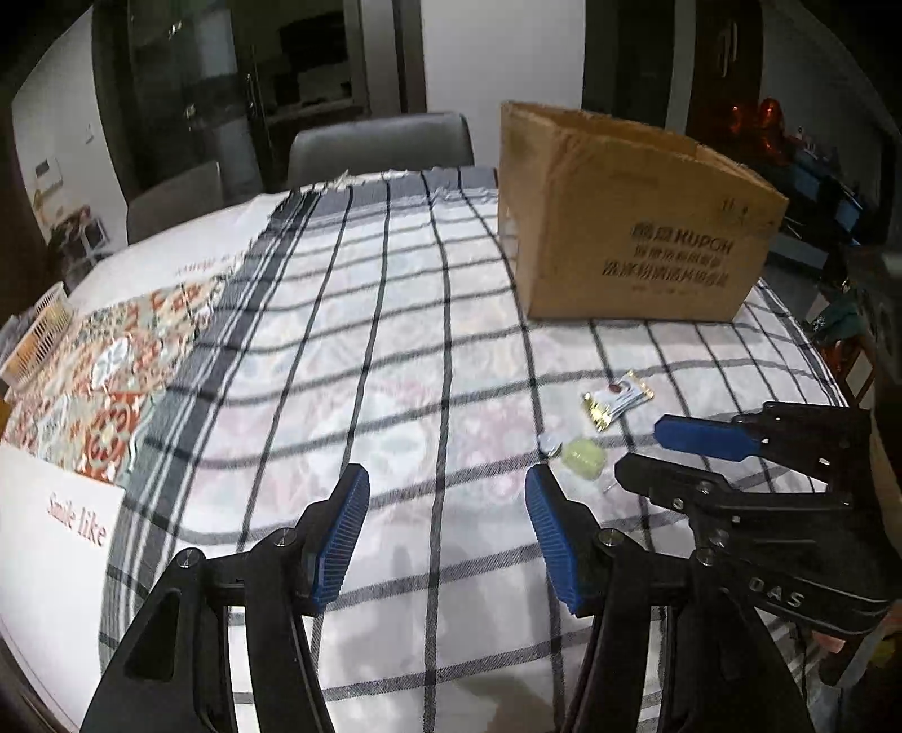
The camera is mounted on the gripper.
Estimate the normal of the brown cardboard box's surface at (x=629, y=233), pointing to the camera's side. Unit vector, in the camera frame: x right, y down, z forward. x=0.05, y=0.77, z=-0.64
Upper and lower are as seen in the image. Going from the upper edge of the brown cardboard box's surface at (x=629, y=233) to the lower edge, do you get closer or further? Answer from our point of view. further
